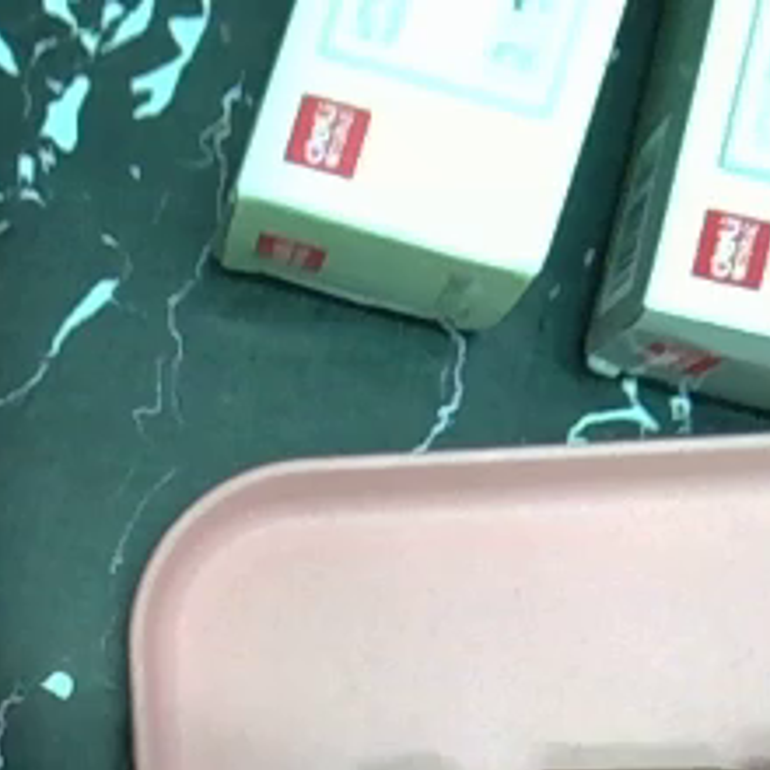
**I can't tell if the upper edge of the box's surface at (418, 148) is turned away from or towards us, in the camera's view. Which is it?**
away

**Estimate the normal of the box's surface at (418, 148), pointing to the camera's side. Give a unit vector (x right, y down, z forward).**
[0.18, -0.26, -0.95]

